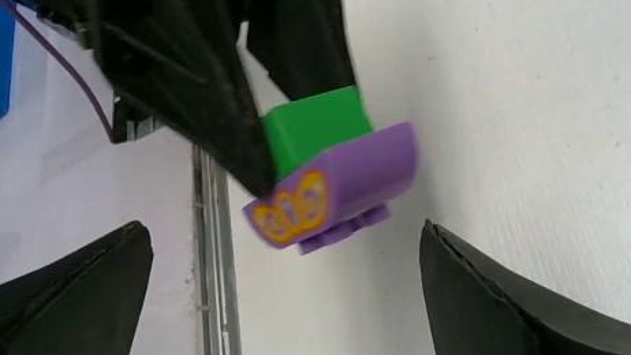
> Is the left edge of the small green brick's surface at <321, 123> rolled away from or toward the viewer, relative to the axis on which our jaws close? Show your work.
Normal (right, down, forward): x=0.44, y=-0.30, z=-0.85
Line between the fingertips: x=1.00, y=0.01, z=0.01
Result: toward
